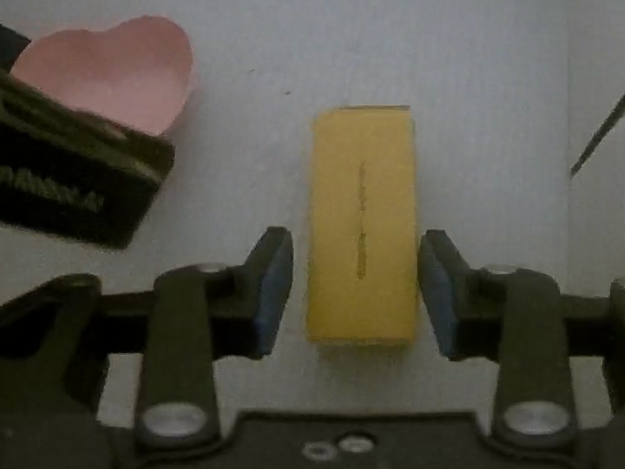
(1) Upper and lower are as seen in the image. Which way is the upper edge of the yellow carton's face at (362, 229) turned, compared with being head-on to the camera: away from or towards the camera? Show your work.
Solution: Normal (right, down, forward): [-0.16, -0.28, -0.95]
Result: Away.
